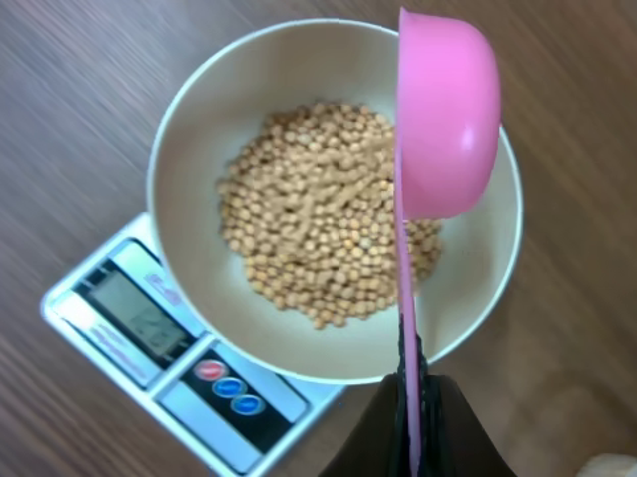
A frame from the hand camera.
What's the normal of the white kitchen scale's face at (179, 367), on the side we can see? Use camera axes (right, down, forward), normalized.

[-0.03, -0.05, -1.00]

